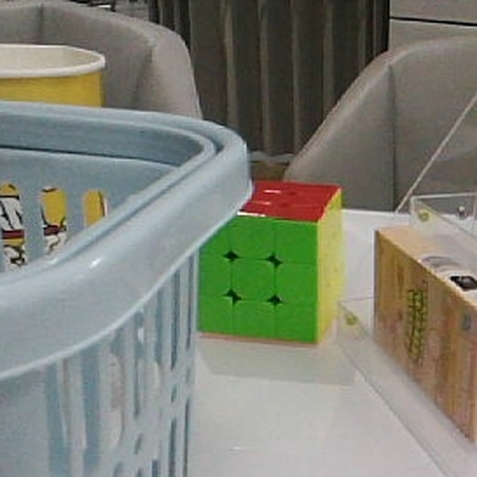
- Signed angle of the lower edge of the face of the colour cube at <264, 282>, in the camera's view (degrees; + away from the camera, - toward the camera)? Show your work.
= Normal (right, down, forward): x=-0.28, y=0.33, z=-0.90
Result: 23
